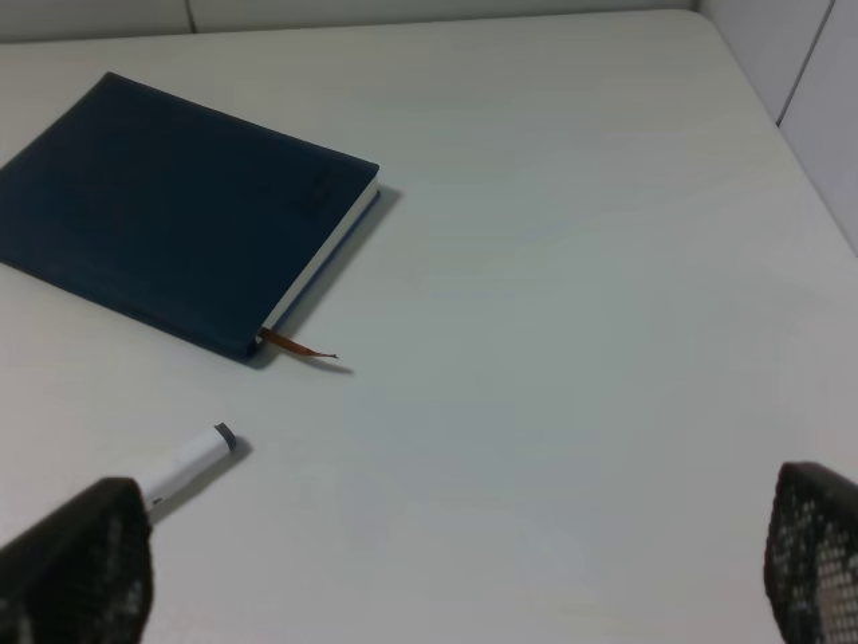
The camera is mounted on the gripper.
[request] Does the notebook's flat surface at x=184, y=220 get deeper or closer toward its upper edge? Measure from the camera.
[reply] Deeper
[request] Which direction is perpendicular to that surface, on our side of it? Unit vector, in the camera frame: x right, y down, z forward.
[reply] (0.02, -0.61, -0.79)
